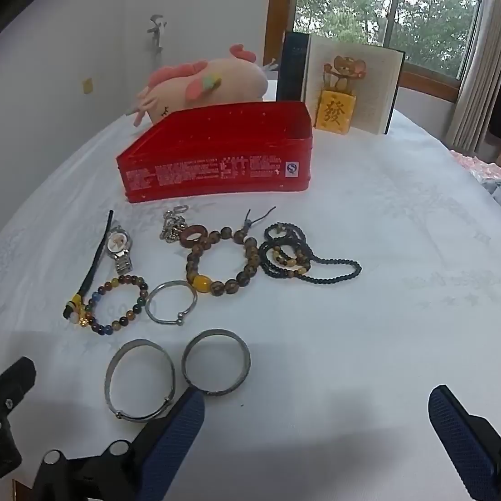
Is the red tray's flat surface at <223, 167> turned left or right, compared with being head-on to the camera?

Left

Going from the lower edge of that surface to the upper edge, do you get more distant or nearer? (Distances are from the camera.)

Nearer

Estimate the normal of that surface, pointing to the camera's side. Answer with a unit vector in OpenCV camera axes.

[-0.08, 0.66, -0.75]

